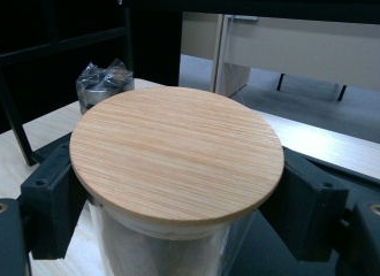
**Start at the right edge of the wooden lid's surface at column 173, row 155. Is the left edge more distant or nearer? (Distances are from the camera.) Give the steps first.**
Normal (right, down, forward): x=0.13, y=-0.77, z=-0.62
Result: nearer

